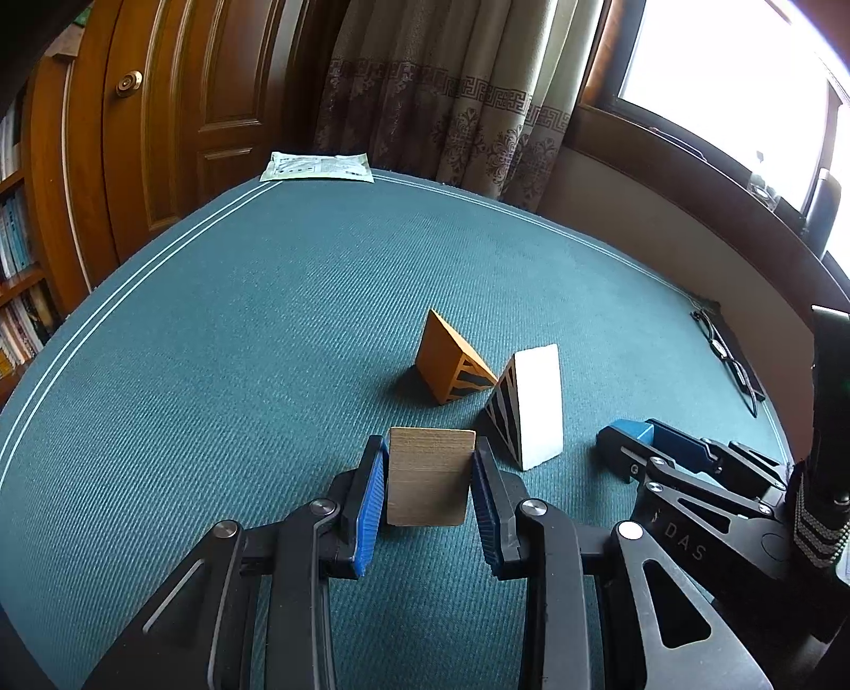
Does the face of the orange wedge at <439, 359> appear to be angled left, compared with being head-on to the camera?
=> yes
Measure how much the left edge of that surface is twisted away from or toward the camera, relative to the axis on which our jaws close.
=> 59 degrees away
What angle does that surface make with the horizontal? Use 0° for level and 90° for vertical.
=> 90 degrees
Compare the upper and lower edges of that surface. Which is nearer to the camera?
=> upper
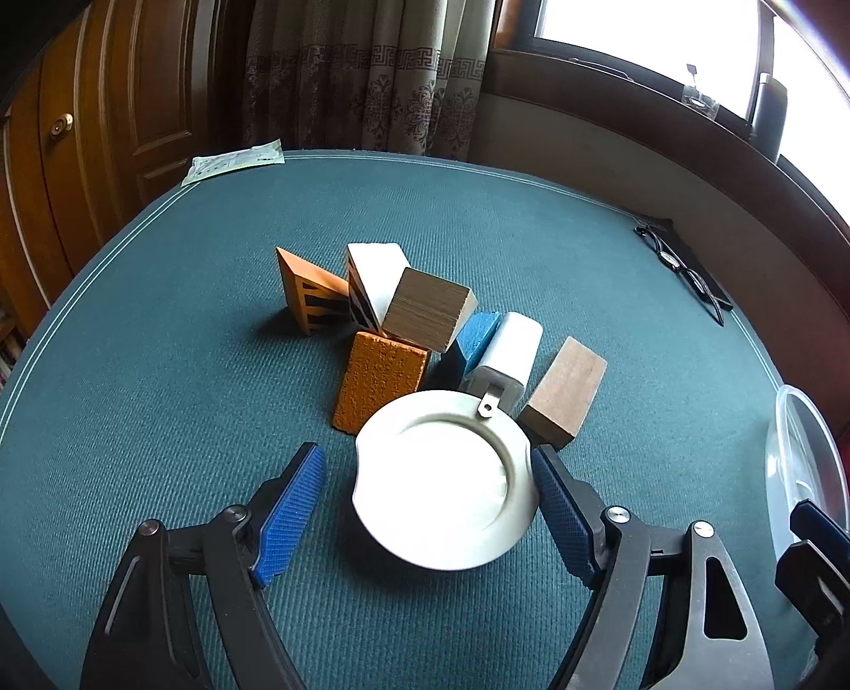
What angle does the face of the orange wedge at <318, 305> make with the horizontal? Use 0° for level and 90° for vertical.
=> 89 degrees
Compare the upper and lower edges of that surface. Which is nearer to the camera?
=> upper
